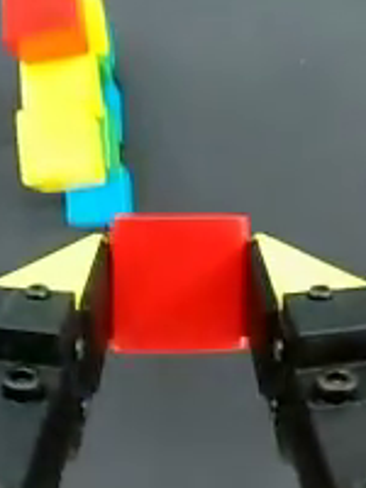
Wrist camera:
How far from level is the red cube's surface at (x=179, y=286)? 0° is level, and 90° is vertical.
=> 5 deg
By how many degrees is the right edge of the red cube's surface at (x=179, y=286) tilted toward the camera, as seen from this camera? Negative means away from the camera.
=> -2
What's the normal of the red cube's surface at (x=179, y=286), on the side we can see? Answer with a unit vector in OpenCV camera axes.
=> [0.04, 0.03, -1.00]
